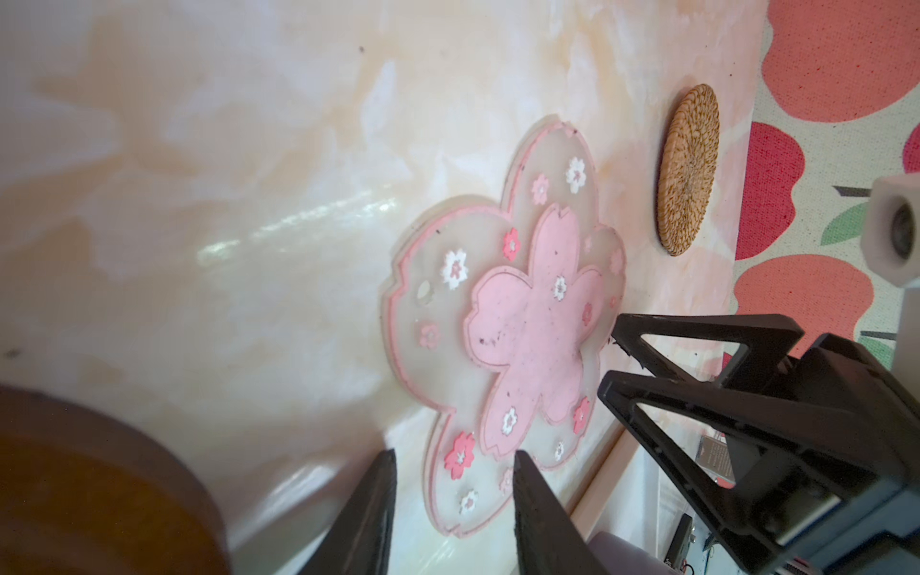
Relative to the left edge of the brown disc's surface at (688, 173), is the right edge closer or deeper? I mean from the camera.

deeper

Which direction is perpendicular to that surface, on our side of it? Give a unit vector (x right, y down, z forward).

x=0.66, y=0.21, z=-0.72

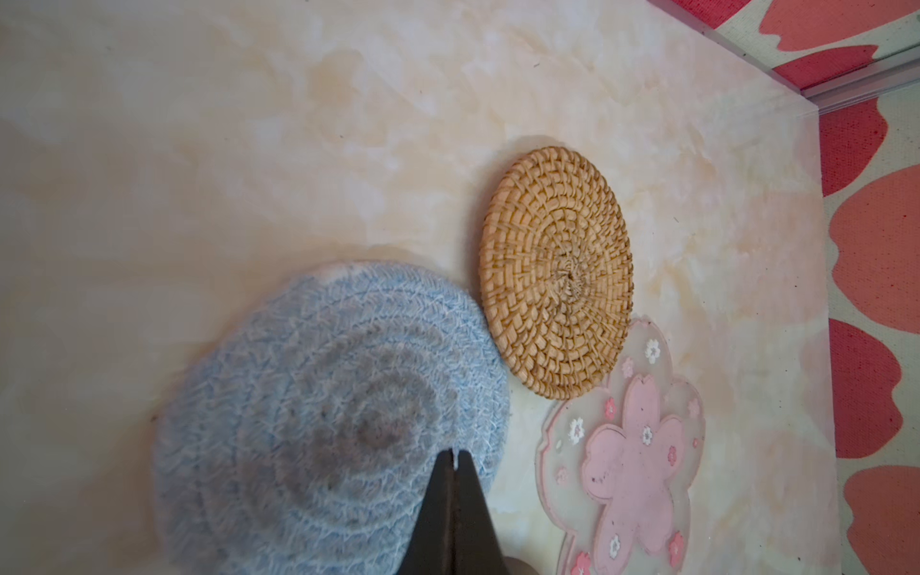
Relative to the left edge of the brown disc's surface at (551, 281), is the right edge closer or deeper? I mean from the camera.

deeper

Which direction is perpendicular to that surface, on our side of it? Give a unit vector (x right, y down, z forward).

x=0.54, y=0.01, z=-0.84

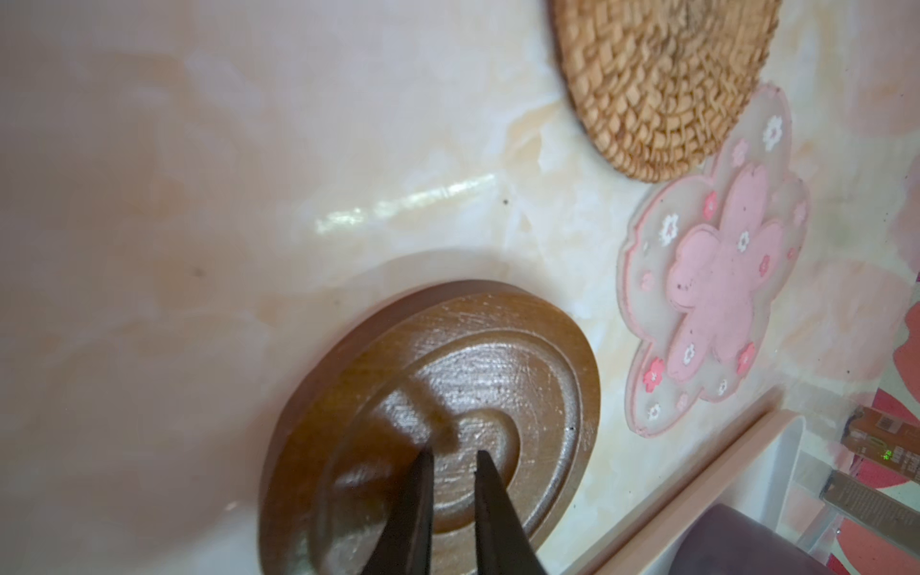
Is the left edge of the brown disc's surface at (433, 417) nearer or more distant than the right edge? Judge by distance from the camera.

nearer

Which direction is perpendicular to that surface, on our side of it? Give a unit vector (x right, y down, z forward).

x=0.45, y=0.28, z=-0.85

